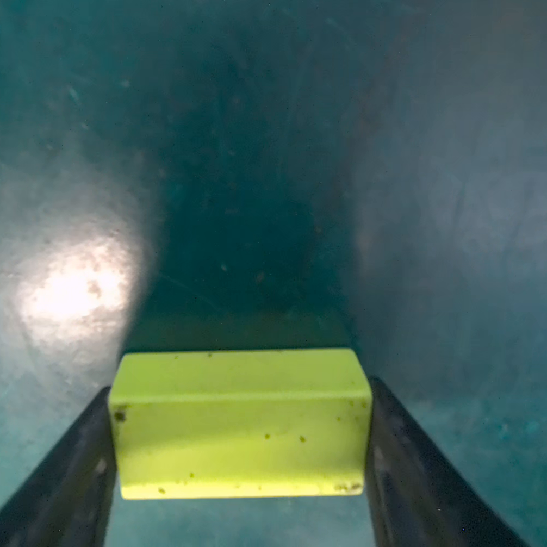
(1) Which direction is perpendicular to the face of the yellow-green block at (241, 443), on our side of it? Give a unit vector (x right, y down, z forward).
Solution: (0.12, 0.41, -0.90)
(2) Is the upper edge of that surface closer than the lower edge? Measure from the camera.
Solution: yes
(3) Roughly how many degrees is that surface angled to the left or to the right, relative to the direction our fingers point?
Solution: 0 degrees
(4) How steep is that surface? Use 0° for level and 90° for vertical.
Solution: 4 degrees
